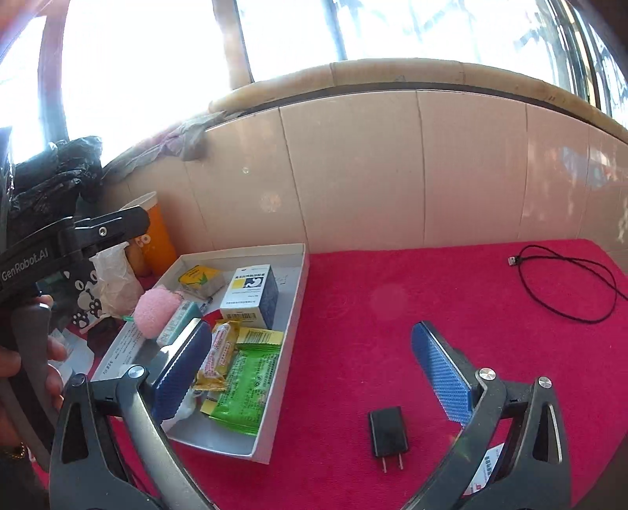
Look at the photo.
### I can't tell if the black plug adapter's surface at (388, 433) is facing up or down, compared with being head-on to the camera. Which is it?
up

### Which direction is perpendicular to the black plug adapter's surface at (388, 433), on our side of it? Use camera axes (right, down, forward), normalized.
(-0.22, -0.82, -0.53)

